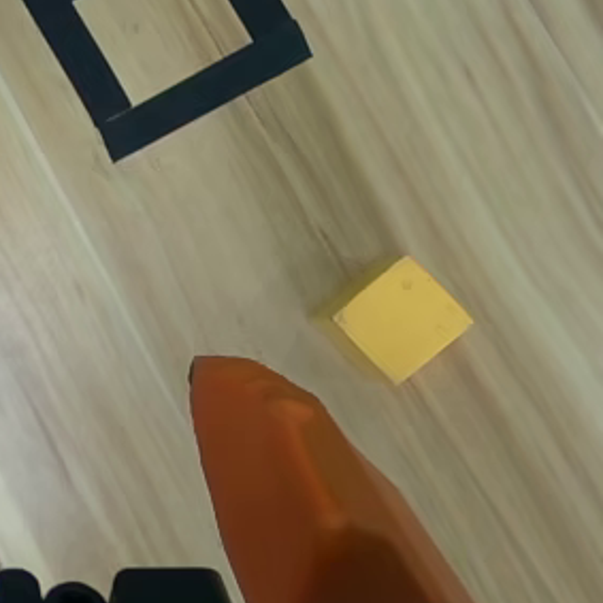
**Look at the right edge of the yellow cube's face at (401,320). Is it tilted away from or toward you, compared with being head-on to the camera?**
Away

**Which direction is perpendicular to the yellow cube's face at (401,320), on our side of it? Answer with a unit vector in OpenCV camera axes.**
x=0.22, y=-0.03, z=-0.98

